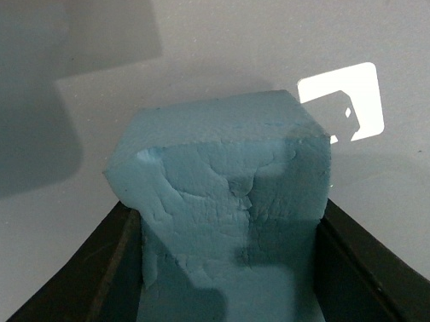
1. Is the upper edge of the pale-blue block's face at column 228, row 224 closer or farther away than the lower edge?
Closer.
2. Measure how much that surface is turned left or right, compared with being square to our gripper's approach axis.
Left by 4°.
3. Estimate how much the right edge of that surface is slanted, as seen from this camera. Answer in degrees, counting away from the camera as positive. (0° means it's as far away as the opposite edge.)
3
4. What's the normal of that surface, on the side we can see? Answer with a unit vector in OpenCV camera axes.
x=0.02, y=0.36, z=-0.93
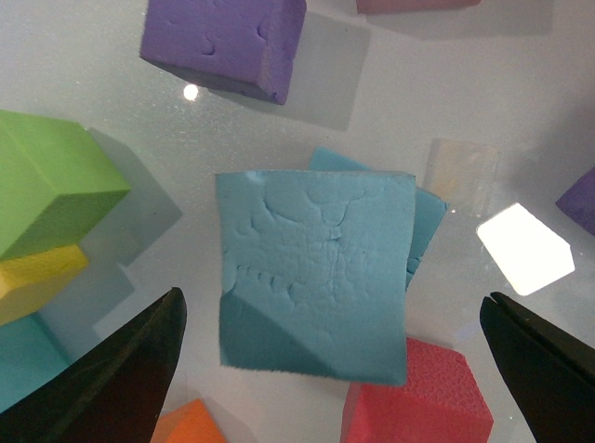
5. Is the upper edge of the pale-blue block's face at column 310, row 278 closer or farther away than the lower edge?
Closer.
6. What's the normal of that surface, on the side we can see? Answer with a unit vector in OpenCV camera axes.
x=-0.18, y=0.09, z=-0.98
